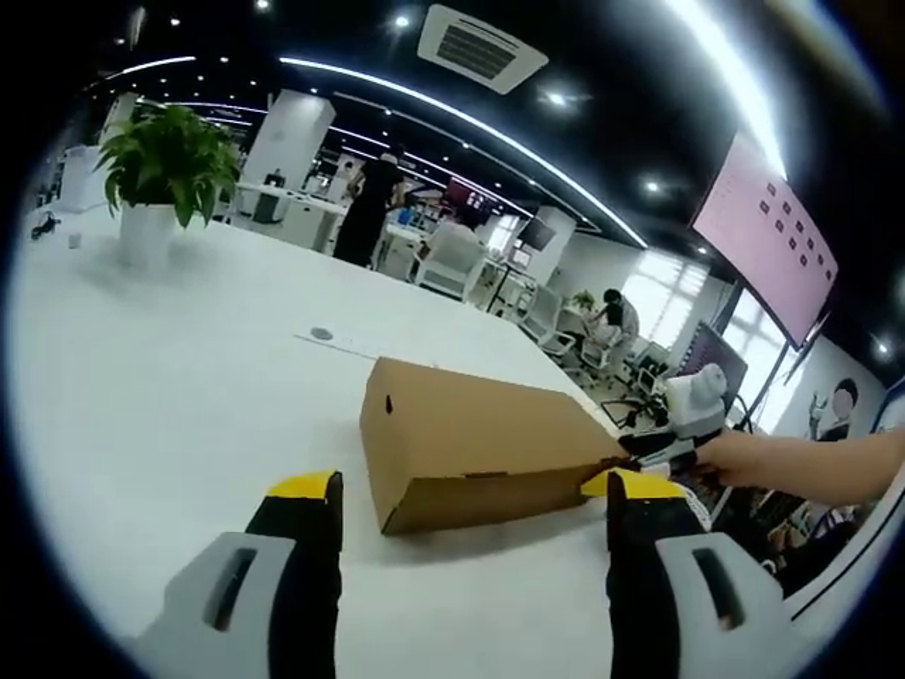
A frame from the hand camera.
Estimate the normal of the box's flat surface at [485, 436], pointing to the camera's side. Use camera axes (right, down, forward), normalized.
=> [0.37, -0.87, -0.34]
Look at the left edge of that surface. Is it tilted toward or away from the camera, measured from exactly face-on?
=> Toward.
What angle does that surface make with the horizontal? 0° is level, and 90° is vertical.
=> 2 degrees.
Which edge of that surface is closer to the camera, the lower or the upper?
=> Lower.
